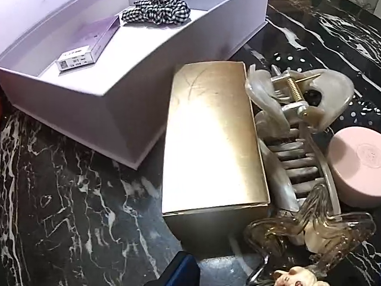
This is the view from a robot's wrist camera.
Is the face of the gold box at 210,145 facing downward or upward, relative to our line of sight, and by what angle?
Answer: upward by 38 degrees
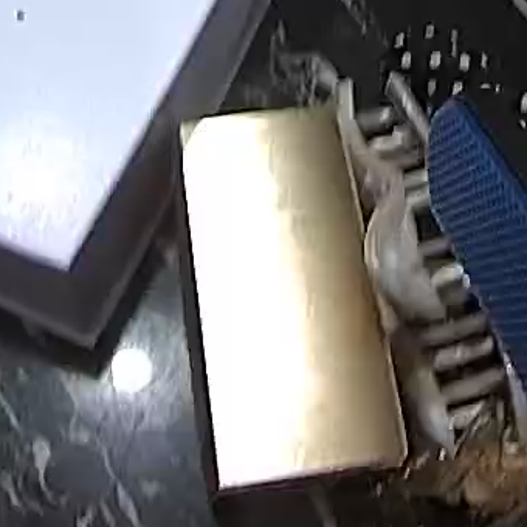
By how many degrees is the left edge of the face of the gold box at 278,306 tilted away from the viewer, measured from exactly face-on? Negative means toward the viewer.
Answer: -6
